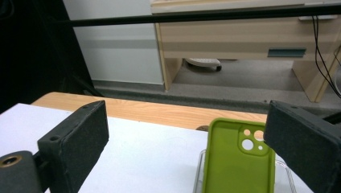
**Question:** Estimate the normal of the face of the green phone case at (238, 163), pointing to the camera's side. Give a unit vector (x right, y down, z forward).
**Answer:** [-0.23, -0.25, -0.94]

